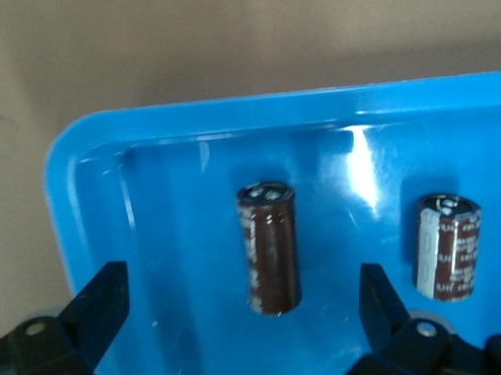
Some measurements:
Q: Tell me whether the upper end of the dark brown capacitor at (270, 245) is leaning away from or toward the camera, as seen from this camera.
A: Toward
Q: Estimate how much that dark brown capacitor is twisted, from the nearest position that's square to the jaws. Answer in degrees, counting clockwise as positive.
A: -3
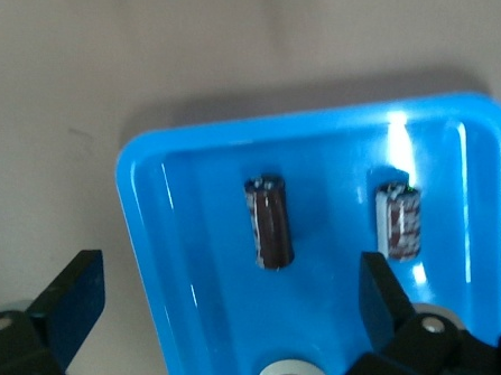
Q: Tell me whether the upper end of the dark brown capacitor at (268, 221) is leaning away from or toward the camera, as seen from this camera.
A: Toward
